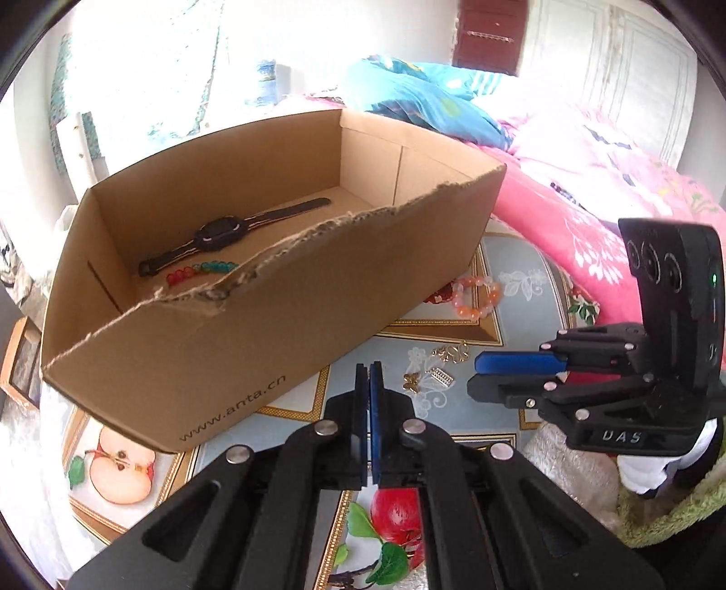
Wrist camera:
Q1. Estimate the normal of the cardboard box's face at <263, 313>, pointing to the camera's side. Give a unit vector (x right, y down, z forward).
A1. (0.64, 0.62, -0.46)

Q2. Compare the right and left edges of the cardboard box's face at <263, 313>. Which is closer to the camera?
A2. left

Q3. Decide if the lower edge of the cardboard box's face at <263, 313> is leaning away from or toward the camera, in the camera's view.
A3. away

